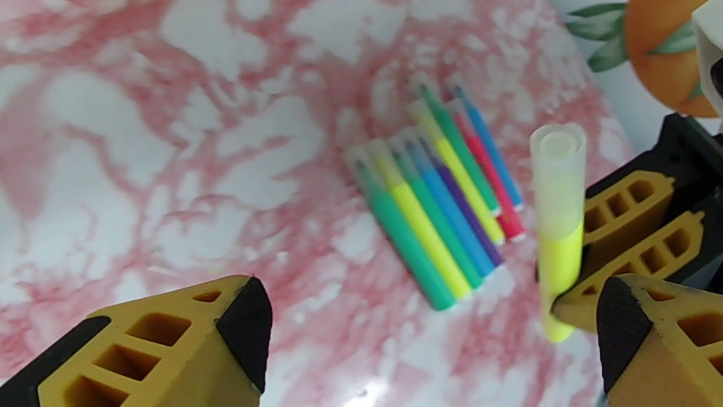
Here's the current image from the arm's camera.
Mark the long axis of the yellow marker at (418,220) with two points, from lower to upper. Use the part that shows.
(466,296) and (371,141)

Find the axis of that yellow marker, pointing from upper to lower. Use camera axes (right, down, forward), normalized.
(0.50, 0.86, 0.06)

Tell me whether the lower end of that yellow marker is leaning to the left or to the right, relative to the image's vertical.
to the right

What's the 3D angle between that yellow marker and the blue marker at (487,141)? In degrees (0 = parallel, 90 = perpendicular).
9°

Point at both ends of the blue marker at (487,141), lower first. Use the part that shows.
(521,208) and (453,75)

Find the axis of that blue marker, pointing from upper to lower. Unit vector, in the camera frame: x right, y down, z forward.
(0.42, 0.91, -0.05)

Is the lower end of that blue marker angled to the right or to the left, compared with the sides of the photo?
to the right

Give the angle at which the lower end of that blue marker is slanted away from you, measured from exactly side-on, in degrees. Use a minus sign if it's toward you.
-3

